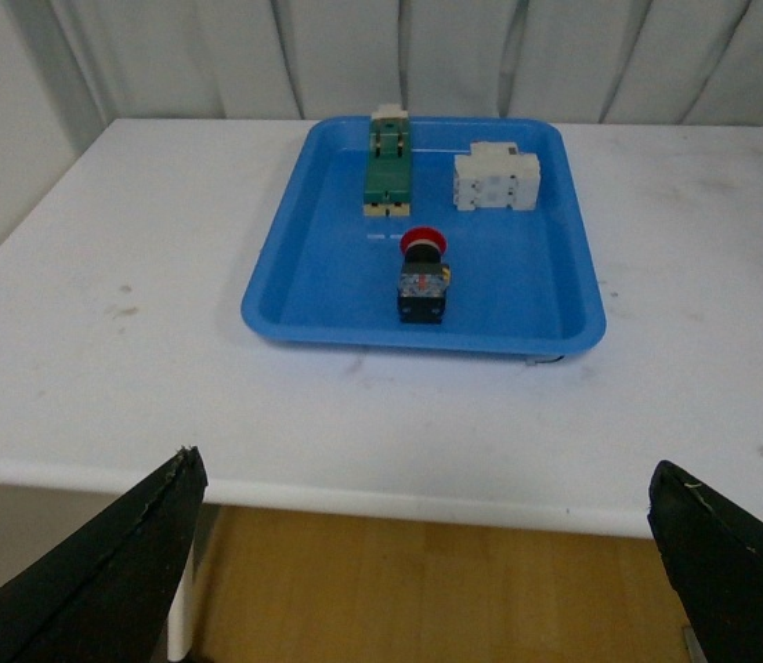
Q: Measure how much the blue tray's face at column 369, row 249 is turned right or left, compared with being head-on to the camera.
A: left by 4 deg
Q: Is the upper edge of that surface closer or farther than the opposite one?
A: farther
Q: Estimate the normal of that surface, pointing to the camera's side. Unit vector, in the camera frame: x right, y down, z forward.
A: x=-0.03, y=-0.67, z=-0.74
